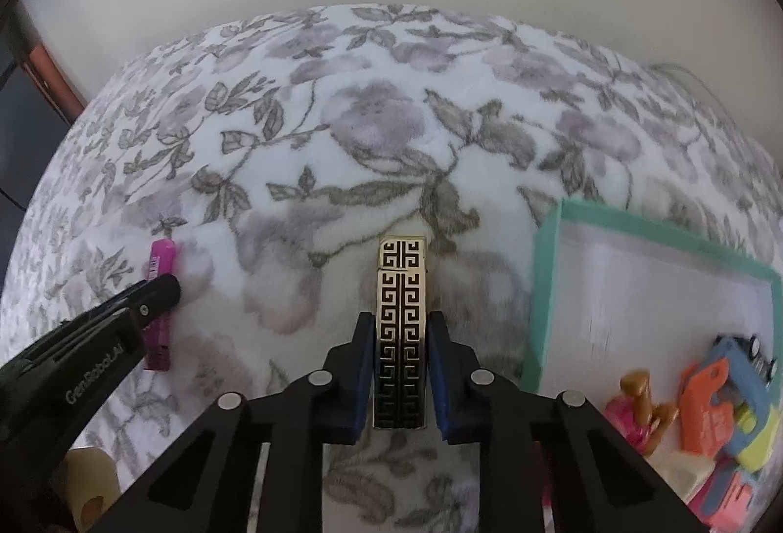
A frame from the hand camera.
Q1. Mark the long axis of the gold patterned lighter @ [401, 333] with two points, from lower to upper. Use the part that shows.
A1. [400, 429] and [402, 235]

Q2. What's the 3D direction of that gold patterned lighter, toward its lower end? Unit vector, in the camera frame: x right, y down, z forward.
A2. (-0.02, 0.95, -0.31)

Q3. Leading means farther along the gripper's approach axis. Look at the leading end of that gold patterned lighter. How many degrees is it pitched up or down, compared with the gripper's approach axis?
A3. Up by 52 deg

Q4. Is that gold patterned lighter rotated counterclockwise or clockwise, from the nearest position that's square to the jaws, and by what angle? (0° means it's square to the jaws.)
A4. Clockwise by 1 deg

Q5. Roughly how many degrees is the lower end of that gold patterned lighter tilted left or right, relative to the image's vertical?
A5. Left by 1 deg

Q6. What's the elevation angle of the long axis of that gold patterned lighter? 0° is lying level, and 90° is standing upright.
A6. 0 deg

